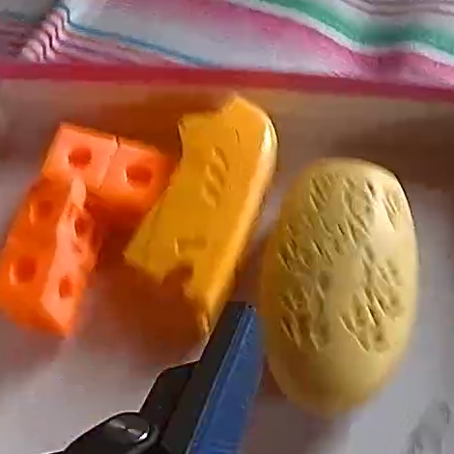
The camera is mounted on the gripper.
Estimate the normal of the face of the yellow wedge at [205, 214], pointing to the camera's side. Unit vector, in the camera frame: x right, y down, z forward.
x=-0.04, y=-0.43, z=-0.90
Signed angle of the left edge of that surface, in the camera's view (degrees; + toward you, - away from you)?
-5
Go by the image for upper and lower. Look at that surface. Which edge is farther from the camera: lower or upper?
Upper
